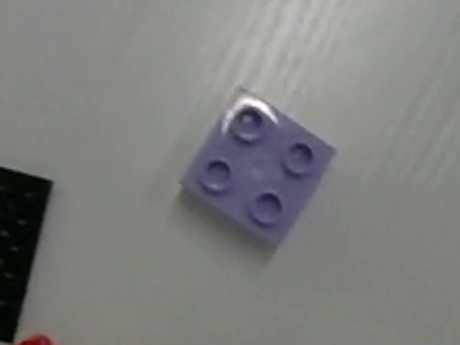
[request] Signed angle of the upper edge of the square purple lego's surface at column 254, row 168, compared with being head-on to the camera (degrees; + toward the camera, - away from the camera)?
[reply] -4
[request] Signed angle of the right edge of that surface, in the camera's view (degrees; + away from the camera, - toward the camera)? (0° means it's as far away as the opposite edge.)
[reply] 3
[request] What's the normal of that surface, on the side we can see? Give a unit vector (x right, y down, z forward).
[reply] [0.02, -0.06, -1.00]
